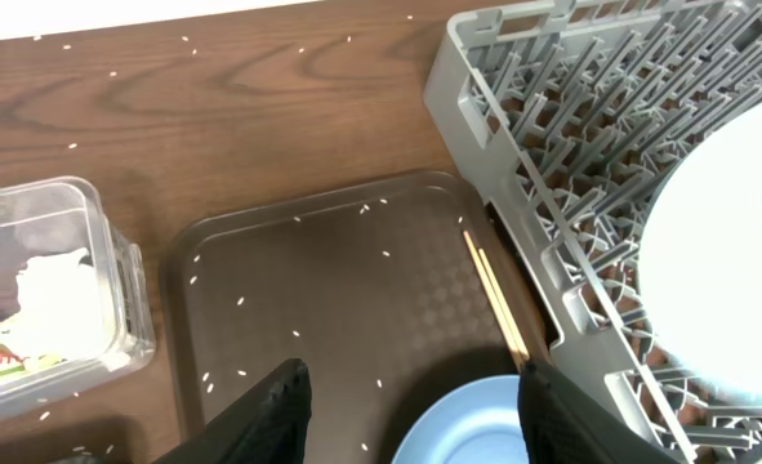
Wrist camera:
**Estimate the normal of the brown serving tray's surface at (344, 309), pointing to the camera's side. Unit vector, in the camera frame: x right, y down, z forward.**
(0.09, -0.40, -0.91)

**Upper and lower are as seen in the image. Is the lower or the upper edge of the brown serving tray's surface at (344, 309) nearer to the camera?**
The lower edge

